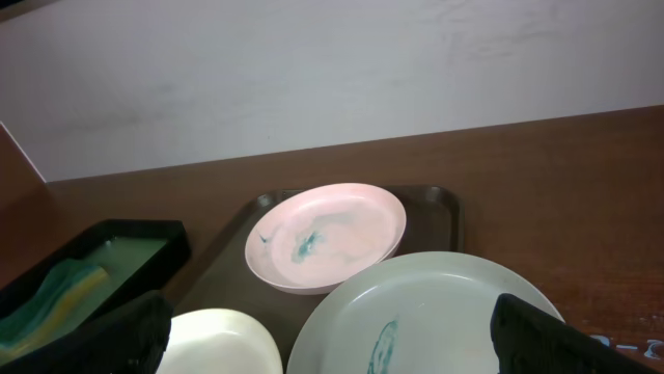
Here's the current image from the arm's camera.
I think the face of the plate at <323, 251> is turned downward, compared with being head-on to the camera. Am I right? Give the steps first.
Normal (right, down, forward): (-0.23, -0.84, -0.49)
Result: no

